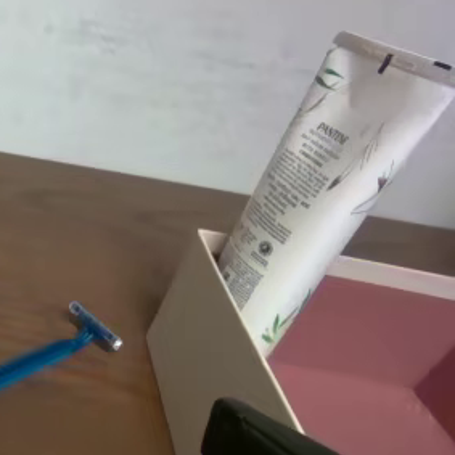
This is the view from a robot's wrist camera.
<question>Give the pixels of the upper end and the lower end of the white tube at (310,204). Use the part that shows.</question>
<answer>(407,44) and (231,337)</answer>
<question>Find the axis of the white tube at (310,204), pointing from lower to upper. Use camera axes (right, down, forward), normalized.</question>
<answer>x=0.41, y=-0.88, z=-0.26</answer>
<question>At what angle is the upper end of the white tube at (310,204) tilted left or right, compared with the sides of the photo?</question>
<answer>Right by 31°.</answer>
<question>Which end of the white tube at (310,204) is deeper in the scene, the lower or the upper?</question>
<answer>Lower.</answer>
